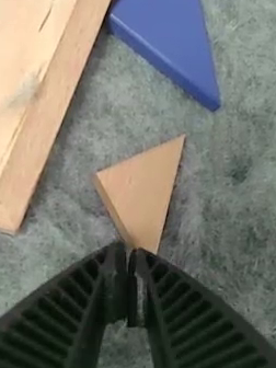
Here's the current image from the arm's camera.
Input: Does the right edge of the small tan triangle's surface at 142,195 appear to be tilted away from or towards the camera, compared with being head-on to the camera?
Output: away from the camera
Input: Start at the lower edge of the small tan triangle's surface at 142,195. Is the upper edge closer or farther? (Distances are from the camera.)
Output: farther
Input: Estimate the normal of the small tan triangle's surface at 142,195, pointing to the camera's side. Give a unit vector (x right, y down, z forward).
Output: (0.31, -0.18, -0.93)
